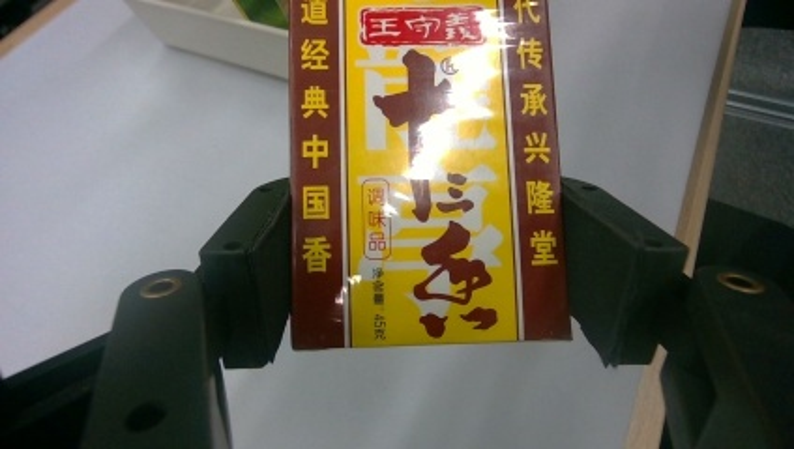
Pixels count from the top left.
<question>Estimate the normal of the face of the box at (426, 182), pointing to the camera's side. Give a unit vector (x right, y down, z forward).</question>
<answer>x=0.04, y=-0.11, z=-0.99</answer>
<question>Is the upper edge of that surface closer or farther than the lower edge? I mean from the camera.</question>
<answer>Farther.</answer>
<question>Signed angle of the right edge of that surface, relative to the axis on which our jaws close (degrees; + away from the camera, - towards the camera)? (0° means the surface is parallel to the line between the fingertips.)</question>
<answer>2</answer>
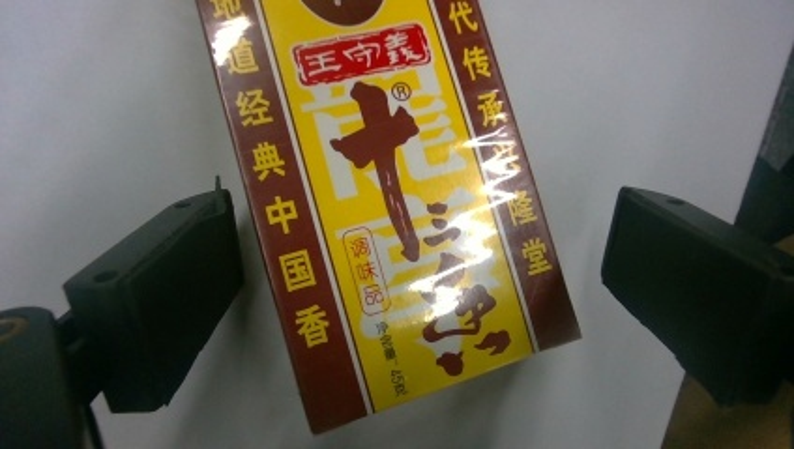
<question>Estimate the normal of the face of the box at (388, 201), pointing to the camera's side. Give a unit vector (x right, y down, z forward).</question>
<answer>x=0.18, y=-0.11, z=-0.98</answer>
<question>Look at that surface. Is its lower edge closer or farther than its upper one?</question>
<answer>Closer.</answer>
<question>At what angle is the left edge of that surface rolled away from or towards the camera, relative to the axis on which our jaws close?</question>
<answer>10° towards.</answer>
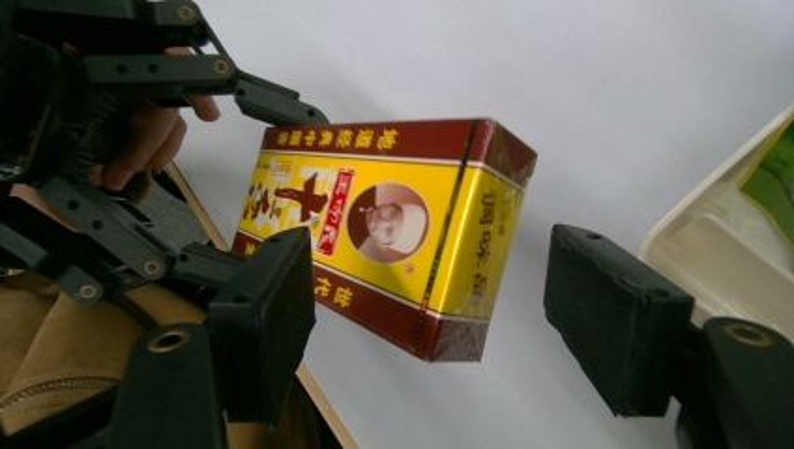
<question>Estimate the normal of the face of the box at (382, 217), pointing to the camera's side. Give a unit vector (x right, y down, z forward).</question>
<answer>x=-0.67, y=-0.17, z=-0.72</answer>
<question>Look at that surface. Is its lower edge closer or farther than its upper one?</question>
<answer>Closer.</answer>
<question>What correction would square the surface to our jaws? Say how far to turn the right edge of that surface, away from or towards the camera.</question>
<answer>Turn it 43° away from the camera.</answer>
